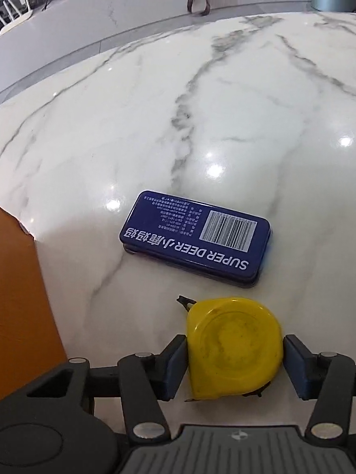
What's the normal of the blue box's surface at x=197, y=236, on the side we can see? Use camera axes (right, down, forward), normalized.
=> (-0.22, -0.43, -0.87)
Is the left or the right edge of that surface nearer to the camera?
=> Right.
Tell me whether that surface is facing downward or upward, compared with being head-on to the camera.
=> Up.
